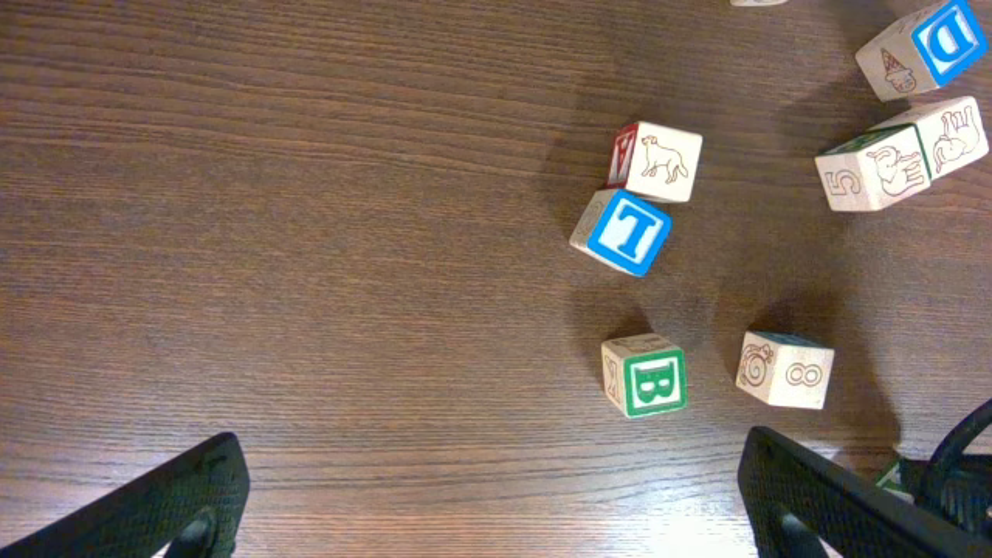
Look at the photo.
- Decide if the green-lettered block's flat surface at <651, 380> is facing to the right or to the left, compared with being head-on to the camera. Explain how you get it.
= Normal (right, down, forward): x=0.09, y=0.11, z=-0.99
Result: right
